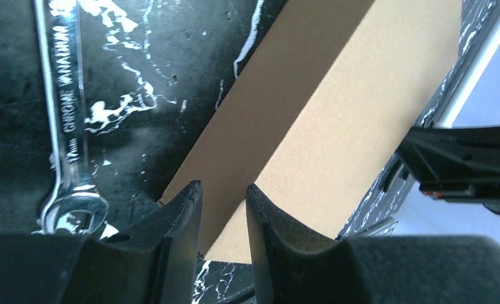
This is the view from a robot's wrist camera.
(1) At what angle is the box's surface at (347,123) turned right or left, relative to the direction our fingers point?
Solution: Right by 38°.
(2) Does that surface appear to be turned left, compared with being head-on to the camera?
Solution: Nope.
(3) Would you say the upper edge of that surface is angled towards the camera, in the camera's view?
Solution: Yep.
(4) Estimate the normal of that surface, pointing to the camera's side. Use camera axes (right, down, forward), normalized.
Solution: [0.66, 0.43, -0.62]
